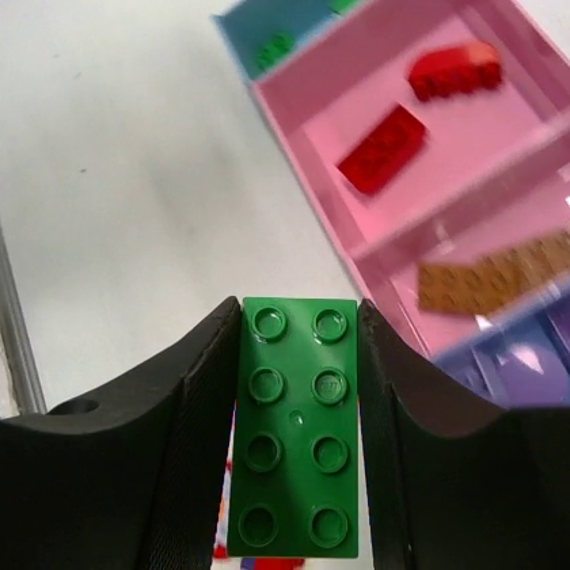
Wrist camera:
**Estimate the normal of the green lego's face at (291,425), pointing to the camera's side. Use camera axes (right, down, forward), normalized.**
x=-0.04, y=-0.28, z=-0.96

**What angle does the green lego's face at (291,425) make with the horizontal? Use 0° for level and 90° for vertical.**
25 deg.

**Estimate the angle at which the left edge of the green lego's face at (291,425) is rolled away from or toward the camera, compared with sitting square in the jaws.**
1 deg toward the camera.

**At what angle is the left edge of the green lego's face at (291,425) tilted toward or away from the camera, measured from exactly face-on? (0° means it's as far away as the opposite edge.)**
2 deg away from the camera.

